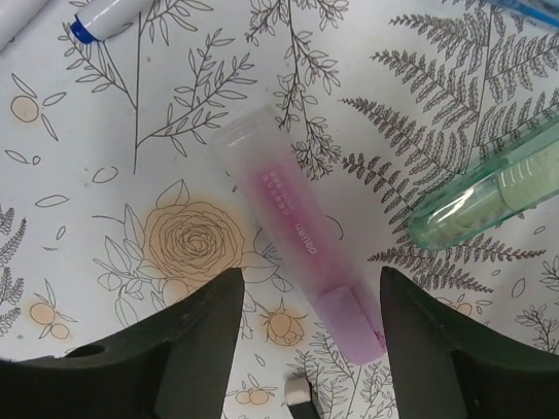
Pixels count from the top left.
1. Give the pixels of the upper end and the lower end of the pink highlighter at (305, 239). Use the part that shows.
(236, 120) and (375, 359)
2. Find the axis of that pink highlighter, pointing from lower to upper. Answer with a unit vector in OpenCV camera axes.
[-0.49, -0.84, -0.23]
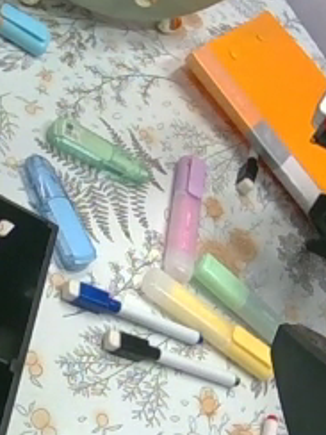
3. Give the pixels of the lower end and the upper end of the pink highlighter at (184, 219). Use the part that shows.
(176, 281) and (192, 155)
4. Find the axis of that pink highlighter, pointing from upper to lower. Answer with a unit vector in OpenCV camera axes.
[-0.12, 0.77, -0.62]
